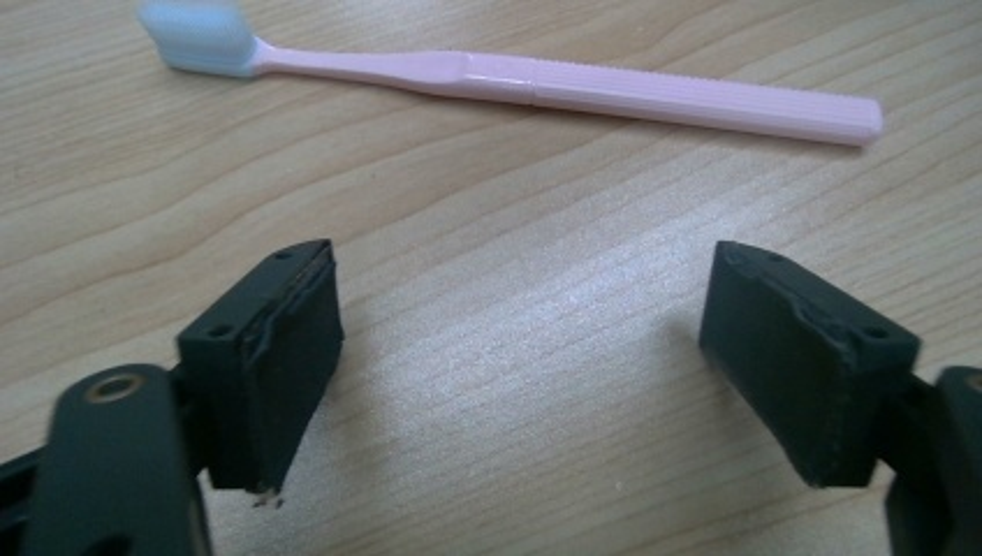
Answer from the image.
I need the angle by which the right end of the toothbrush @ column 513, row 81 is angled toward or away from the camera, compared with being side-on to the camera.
toward the camera by 7°

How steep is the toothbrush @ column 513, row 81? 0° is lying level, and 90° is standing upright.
0°

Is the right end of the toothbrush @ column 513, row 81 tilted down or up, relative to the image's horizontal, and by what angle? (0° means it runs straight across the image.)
down by 6°

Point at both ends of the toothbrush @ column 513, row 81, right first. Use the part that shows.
column 884, row 121 and column 143, row 43

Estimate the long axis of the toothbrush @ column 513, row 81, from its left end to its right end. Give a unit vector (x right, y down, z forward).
x=0.99, y=0.13, z=-0.08

